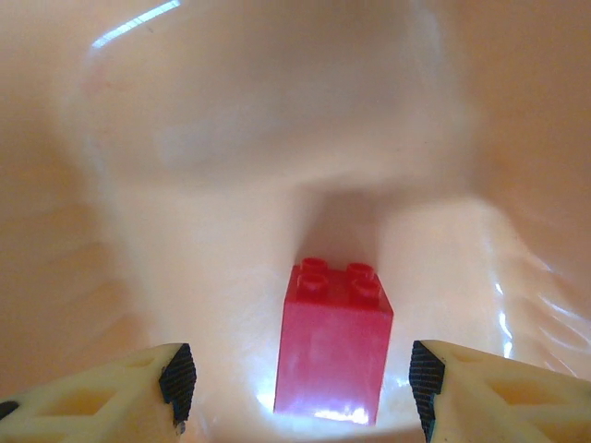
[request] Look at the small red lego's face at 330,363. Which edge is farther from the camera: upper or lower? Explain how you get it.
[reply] Normal (right, down, forward): (-0.07, 0.19, -0.98)
Result: lower
